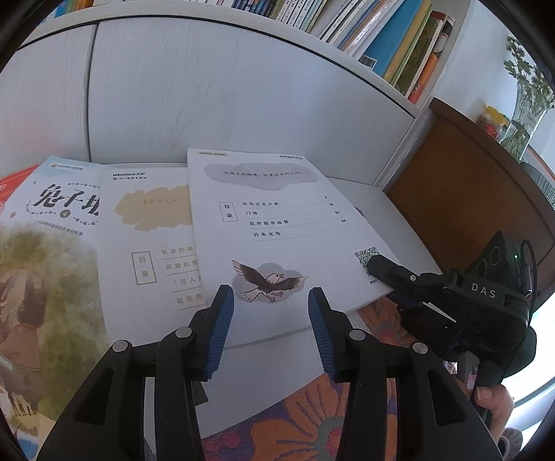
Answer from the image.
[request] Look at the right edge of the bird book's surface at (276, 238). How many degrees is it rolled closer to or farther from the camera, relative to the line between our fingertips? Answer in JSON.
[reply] {"direction": "farther", "degrees": 13}
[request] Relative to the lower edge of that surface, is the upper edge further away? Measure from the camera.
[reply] Yep.
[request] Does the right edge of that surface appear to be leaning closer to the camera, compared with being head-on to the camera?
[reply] Nope.
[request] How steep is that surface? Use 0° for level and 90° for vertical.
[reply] 8°.
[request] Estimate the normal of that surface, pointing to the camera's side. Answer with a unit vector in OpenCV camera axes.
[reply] [0.26, -0.68, -0.68]
